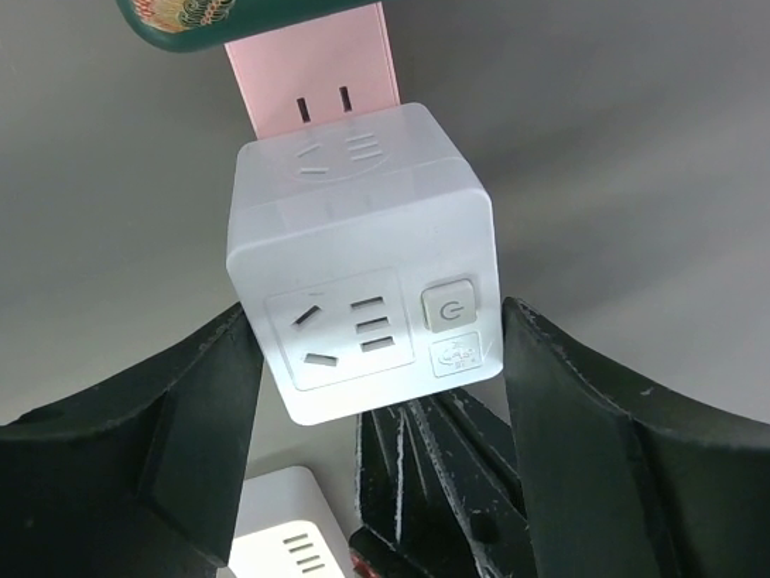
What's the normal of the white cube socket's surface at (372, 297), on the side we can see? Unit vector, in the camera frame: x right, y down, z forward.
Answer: [0.14, 0.58, -0.80]
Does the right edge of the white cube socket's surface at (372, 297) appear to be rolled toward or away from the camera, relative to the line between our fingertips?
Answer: Away
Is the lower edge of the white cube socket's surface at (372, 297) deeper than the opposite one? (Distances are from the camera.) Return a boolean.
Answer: True
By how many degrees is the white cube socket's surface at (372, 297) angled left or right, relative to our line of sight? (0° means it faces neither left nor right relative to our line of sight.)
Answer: 9 degrees right
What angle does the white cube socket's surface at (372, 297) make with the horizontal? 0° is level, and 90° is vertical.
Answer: 3 degrees
